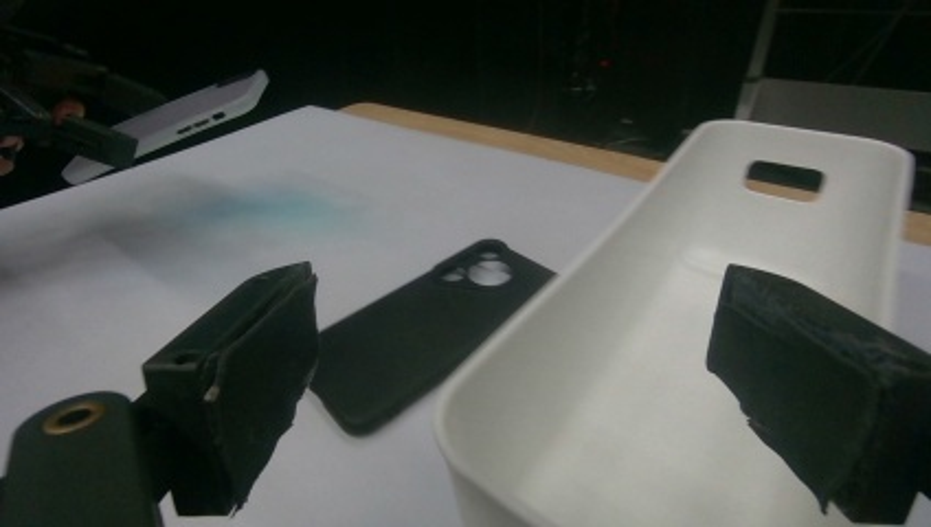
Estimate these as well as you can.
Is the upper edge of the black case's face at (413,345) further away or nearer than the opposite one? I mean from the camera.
further away
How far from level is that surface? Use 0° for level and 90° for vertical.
0 deg
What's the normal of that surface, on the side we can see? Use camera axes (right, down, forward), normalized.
[-0.07, -0.81, -0.59]
